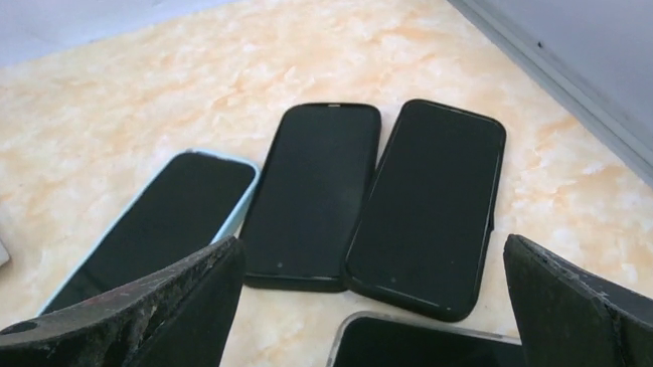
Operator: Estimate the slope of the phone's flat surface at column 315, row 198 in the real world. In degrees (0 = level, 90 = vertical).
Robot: 2°
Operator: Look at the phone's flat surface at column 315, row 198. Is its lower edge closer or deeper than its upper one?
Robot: closer
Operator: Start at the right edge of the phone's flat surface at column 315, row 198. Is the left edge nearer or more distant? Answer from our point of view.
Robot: more distant
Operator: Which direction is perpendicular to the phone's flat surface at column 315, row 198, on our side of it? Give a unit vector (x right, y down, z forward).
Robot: (-0.18, -0.63, -0.75)
